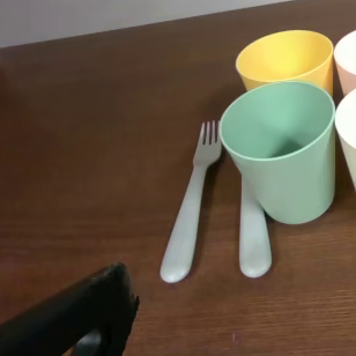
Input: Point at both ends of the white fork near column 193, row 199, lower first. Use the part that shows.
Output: column 171, row 283 and column 214, row 121
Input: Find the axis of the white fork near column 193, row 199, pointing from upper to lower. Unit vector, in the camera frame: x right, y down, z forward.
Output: (-0.22, 0.73, -0.65)
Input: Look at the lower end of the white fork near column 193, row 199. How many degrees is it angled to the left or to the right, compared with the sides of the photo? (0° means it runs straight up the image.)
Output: To the left by 15°.
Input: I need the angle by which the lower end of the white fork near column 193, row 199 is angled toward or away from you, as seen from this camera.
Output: Toward me by 40°.
